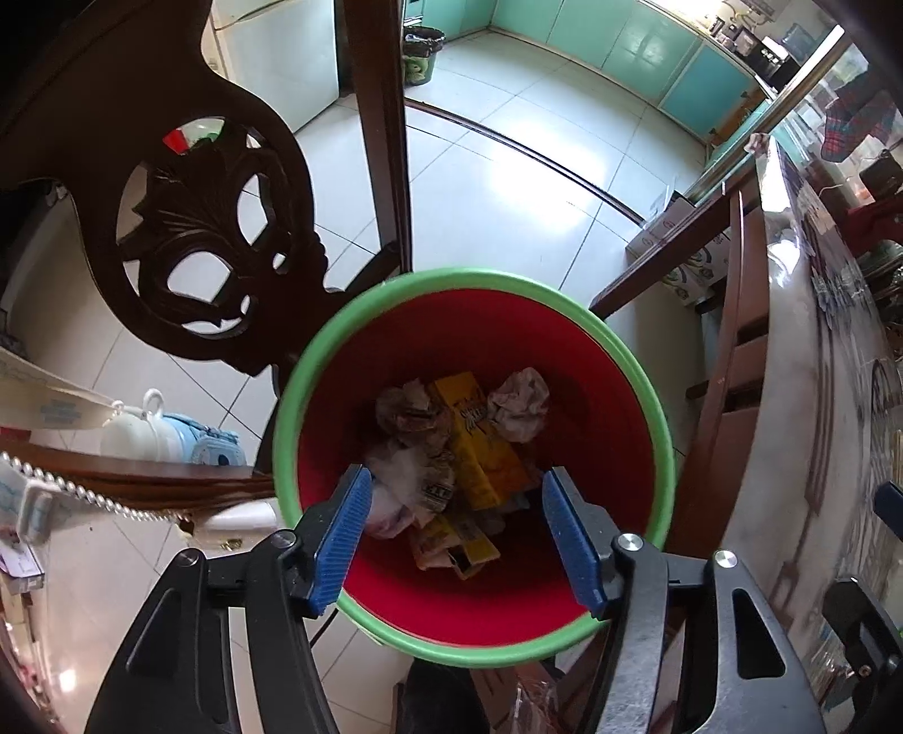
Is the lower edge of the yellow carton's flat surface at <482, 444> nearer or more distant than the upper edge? nearer
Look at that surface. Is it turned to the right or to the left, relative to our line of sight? right
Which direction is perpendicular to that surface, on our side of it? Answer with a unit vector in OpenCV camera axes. x=0.54, y=-0.33, z=-0.77
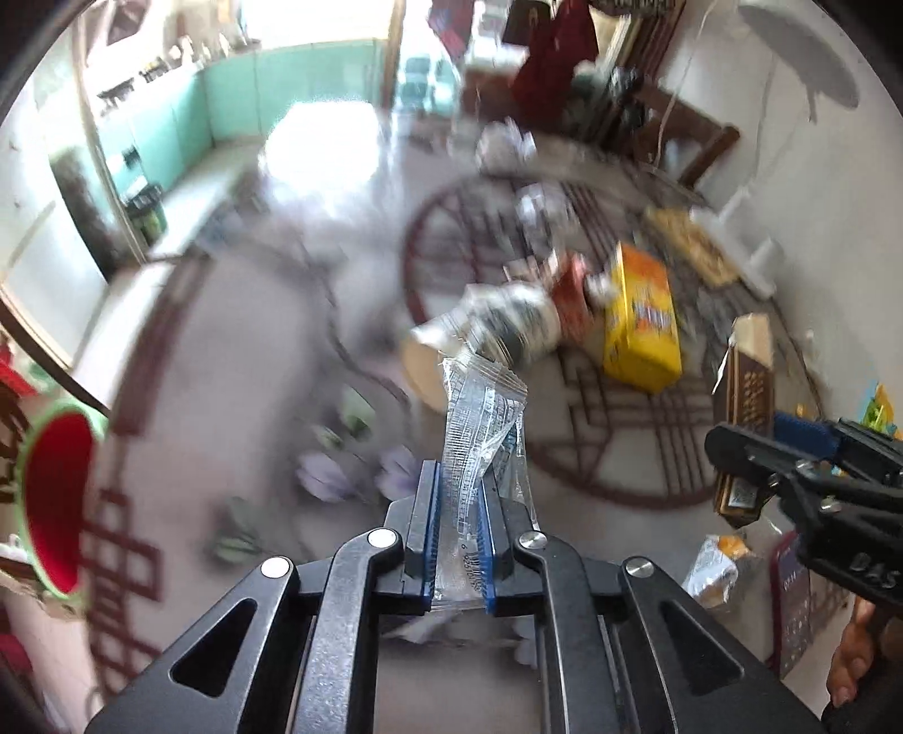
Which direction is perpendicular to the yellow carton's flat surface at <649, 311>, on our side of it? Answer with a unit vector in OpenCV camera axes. x=0.16, y=-0.52, z=-0.84
